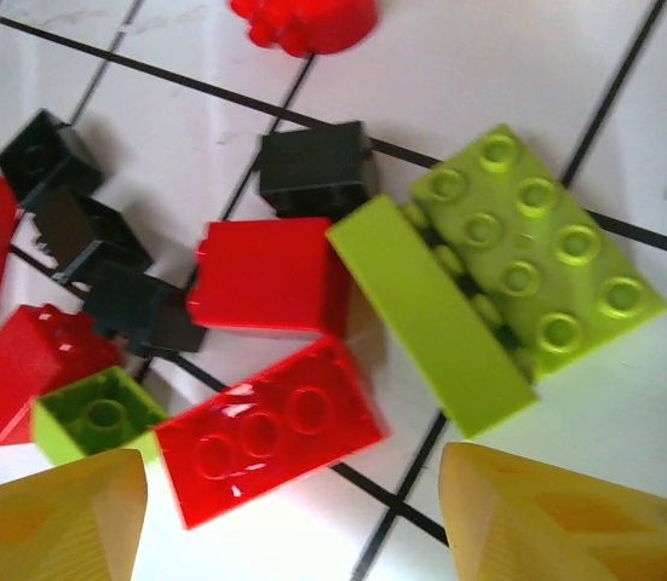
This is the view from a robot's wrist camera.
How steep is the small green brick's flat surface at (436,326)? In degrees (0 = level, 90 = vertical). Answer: 1 deg
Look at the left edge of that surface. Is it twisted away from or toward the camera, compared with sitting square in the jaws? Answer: away
